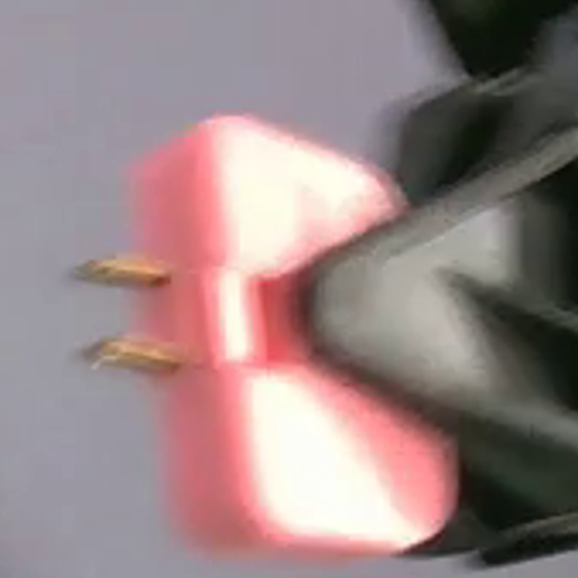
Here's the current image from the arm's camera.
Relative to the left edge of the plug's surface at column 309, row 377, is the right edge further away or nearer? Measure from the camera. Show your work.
Normal (right, down, forward): x=0.77, y=-0.25, z=-0.58
Result: Further away
